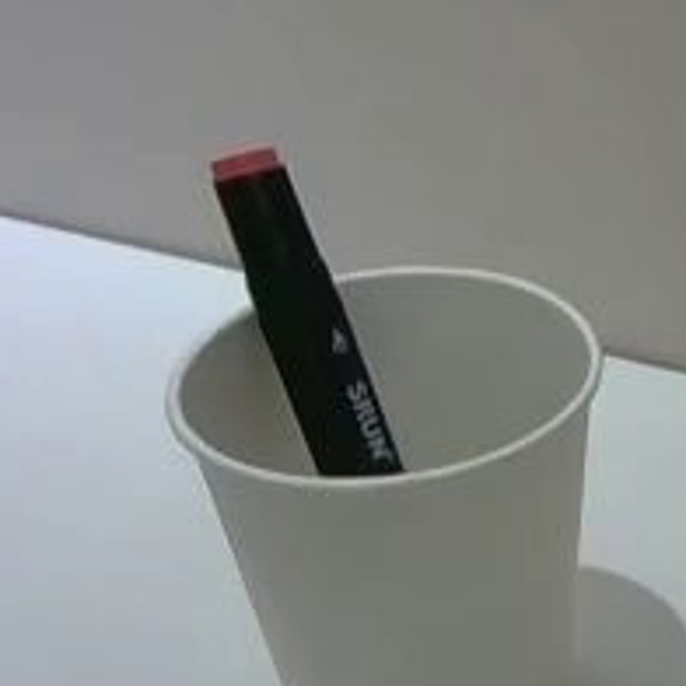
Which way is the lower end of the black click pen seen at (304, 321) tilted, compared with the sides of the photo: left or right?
Right.
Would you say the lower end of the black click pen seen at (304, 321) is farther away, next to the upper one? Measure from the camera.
Yes.
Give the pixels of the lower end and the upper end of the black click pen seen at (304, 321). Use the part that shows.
(365, 483) and (241, 153)
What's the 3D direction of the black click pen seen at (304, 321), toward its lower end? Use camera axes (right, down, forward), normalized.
x=0.31, y=0.93, z=0.21
